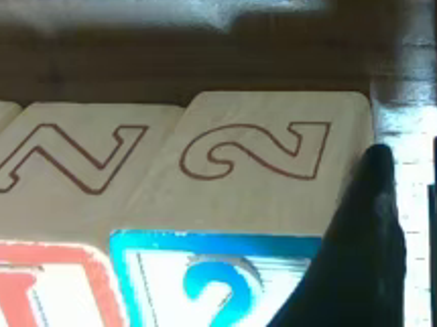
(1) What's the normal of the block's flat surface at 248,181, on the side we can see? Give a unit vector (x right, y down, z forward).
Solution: [-0.16, -0.76, -0.63]
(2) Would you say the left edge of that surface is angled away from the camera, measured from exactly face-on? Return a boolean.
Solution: True
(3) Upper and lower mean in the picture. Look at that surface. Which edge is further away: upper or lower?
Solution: The upper edge
